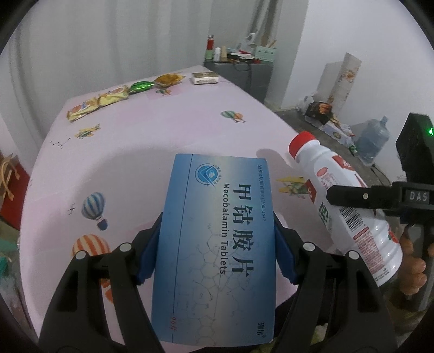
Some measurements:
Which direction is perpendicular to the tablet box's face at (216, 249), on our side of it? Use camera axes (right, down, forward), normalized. x=0.05, y=-0.55, z=-0.83
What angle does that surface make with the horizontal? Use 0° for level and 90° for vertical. 6 degrees
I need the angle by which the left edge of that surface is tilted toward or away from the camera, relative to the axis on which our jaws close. 2 degrees toward the camera
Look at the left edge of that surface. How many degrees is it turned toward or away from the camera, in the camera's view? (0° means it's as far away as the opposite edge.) 2 degrees toward the camera
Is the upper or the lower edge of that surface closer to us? The lower edge
